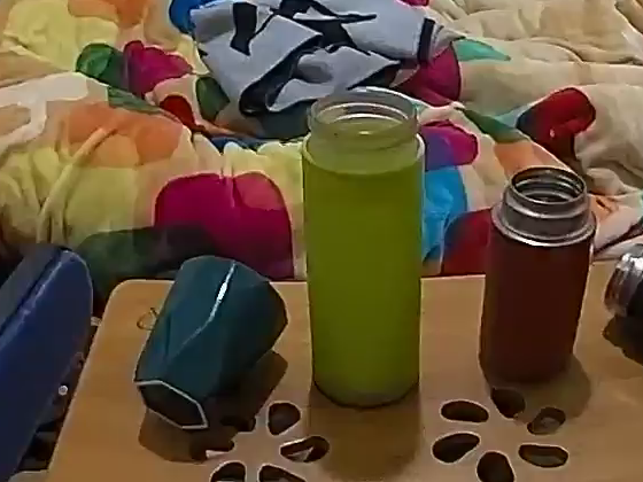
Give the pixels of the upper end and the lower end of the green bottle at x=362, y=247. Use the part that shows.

x=365, y=88 and x=360, y=405

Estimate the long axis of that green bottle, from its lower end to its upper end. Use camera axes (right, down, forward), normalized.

[-0.01, -0.85, -0.53]

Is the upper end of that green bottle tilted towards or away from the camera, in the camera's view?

towards the camera

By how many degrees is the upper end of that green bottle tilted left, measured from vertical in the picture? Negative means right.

-1

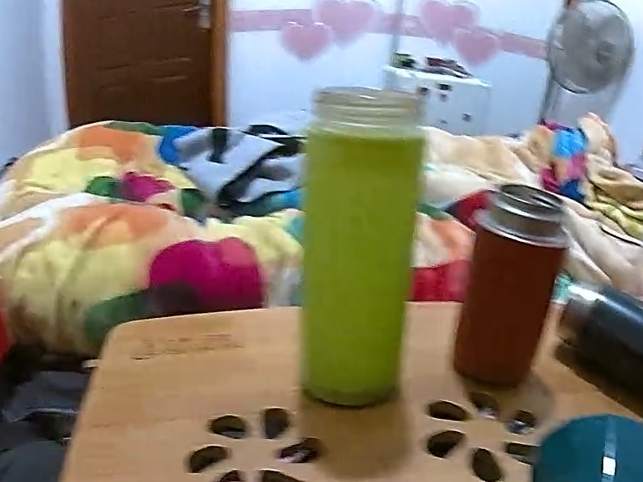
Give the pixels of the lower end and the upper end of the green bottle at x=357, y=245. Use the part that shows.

x=350, y=405 and x=367, y=88

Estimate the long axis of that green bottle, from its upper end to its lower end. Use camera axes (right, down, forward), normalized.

[0.00, 0.93, 0.37]

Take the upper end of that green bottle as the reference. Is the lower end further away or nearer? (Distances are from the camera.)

further away

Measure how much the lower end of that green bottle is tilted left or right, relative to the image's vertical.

3° left

